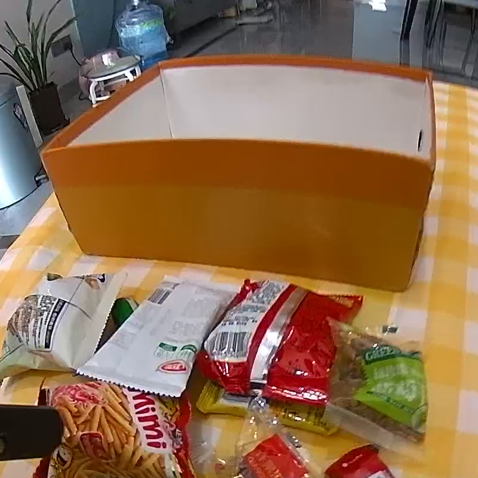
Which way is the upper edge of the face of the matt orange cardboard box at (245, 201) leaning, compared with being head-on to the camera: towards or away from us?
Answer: towards us
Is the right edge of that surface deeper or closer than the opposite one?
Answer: closer
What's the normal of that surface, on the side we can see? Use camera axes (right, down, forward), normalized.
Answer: [-0.31, 0.62, -0.72]
